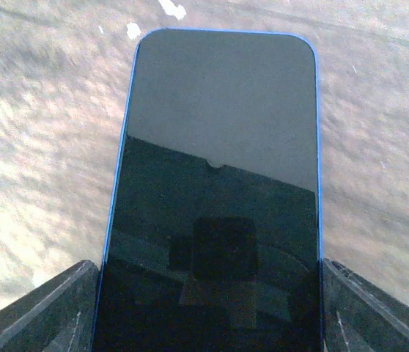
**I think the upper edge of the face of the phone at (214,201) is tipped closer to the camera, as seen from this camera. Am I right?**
No

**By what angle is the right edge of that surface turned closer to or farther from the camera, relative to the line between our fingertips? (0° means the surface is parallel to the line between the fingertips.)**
Closer by 1°

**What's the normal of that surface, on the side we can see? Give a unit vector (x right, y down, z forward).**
[-0.02, -0.24, -0.97]

